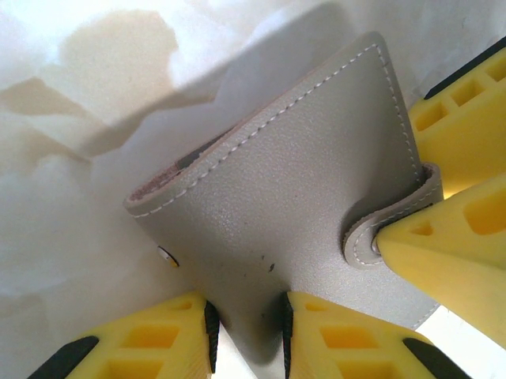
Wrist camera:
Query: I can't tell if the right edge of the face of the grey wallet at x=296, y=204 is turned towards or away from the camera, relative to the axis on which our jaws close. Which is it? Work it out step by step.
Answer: Normal (right, down, forward): (0.41, 0.26, -0.87)
Line between the fingertips: (1.00, 0.01, 0.01)
Result: Away from the camera.
